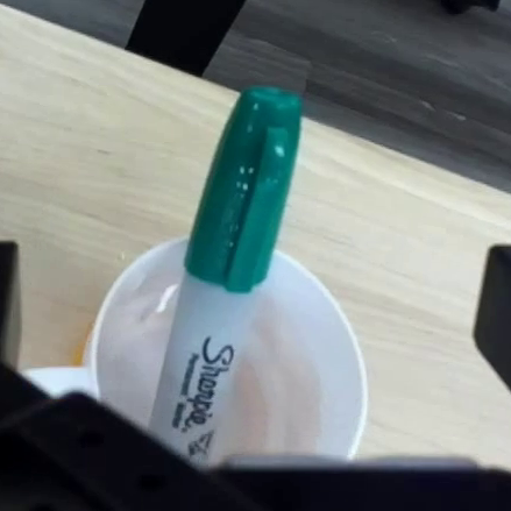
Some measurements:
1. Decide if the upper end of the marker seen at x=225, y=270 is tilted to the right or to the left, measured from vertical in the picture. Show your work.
Ends: upper x=277, y=89; lower x=172, y=455
Result: To the right.
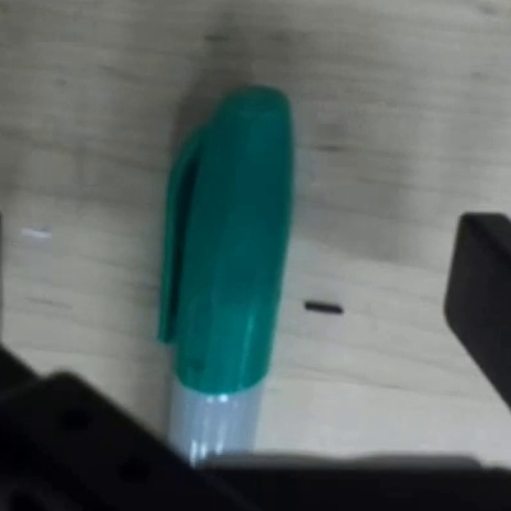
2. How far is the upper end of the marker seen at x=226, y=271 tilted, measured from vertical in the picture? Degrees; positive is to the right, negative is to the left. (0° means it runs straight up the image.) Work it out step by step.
Ends: upper x=246, y=85; lower x=205, y=464
Result: 6
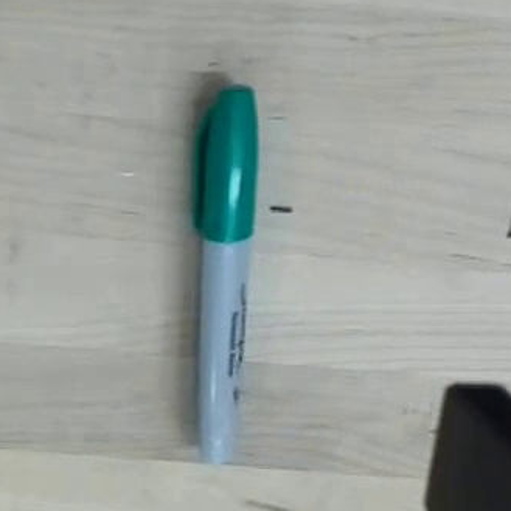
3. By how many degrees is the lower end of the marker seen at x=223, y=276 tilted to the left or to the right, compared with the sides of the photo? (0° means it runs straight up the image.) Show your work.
Ends: lower x=217, y=463; upper x=228, y=87
Result: To the left by 2°.
